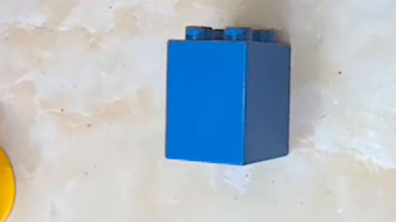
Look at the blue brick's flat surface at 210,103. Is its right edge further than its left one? no
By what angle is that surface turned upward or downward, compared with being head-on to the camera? down by 2 degrees
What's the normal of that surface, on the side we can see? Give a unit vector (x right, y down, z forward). (-0.56, 0.04, -0.83)
